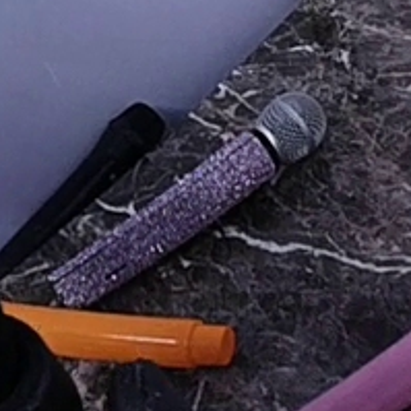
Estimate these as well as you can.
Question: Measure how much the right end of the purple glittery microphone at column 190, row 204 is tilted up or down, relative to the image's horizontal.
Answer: up by 37°

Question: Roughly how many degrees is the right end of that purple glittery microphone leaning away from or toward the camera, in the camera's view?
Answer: away by 8°

